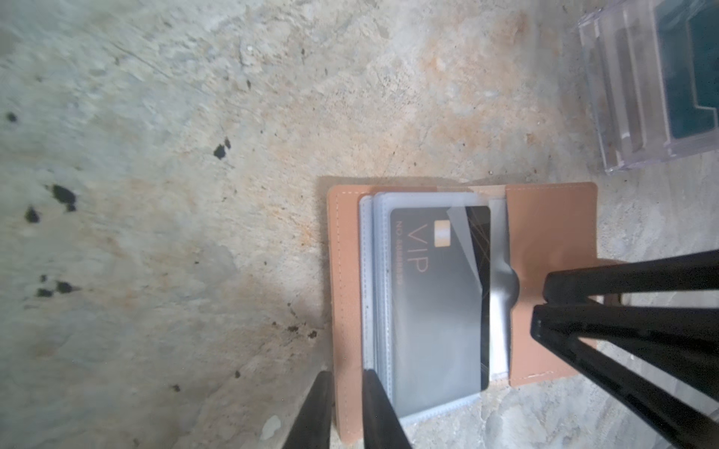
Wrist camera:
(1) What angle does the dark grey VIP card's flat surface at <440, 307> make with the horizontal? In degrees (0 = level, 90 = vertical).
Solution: 2 degrees
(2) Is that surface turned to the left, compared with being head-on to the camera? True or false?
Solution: false
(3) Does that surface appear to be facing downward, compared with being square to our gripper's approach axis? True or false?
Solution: false
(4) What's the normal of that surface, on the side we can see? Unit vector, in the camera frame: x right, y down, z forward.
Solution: (0.46, -0.01, -0.89)
